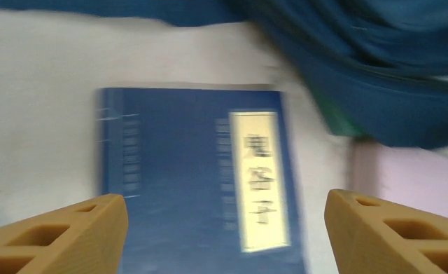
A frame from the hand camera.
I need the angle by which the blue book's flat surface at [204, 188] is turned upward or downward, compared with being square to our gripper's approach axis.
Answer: 38 degrees up
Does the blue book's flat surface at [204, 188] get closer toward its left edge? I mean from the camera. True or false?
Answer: True
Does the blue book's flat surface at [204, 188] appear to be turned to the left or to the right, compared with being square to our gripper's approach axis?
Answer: Right
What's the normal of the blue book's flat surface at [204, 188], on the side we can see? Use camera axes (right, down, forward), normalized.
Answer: [0.38, -0.07, -0.92]
